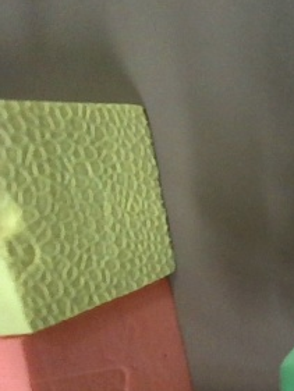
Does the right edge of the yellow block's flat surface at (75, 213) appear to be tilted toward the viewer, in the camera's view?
no
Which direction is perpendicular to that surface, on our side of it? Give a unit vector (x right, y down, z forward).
(0.77, -0.08, -0.63)
